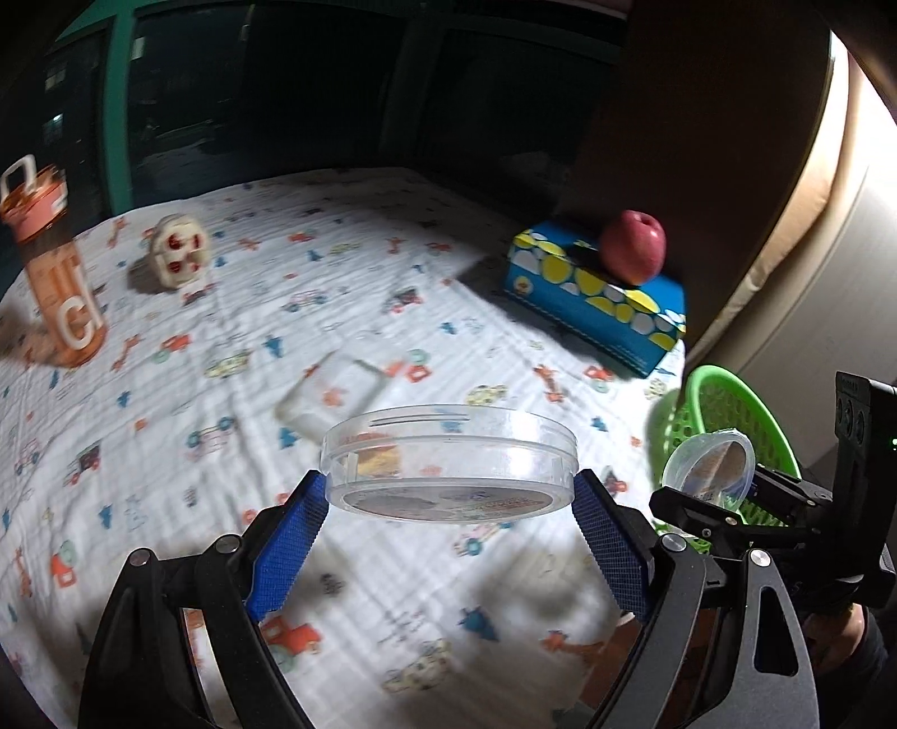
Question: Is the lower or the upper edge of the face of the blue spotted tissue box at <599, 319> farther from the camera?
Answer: Lower

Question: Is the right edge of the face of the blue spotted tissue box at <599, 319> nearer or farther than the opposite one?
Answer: Nearer

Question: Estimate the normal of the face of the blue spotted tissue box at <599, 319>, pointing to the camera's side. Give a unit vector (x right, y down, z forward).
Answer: x=-0.57, y=0.61, z=-0.56

